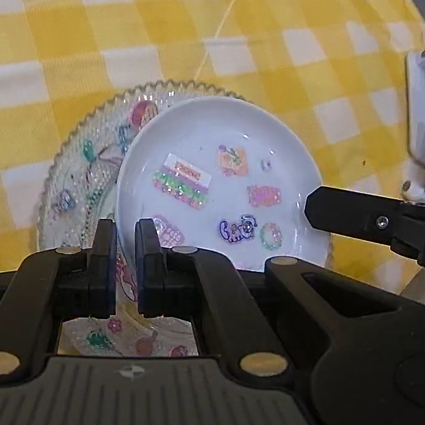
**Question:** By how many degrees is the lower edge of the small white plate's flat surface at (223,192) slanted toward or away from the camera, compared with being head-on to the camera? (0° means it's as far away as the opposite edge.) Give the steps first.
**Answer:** Normal (right, down, forward): [0.42, -0.10, -0.90]
Result: Toward the camera by 9°.

